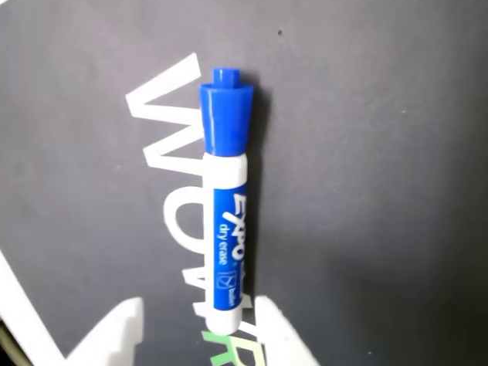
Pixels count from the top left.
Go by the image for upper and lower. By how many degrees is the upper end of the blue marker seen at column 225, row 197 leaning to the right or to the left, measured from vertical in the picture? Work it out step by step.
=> Ends: upper column 227, row 68; lower column 223, row 334
Result: 1° right
